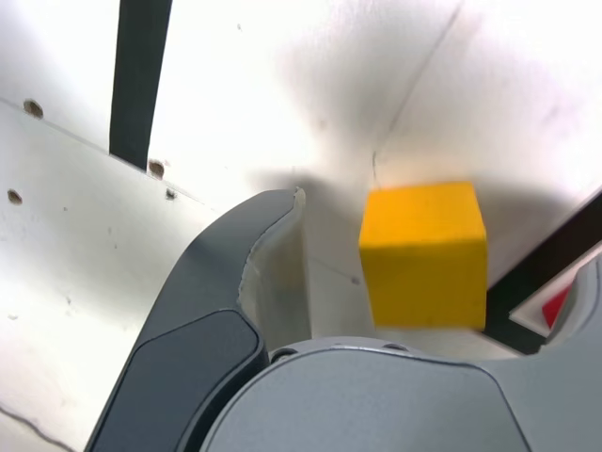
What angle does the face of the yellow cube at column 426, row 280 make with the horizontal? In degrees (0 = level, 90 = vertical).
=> 3°
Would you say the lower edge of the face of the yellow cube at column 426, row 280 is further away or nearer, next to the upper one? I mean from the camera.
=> further away
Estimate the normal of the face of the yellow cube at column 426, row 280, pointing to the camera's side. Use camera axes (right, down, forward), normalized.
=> x=-0.24, y=0.51, z=-0.83
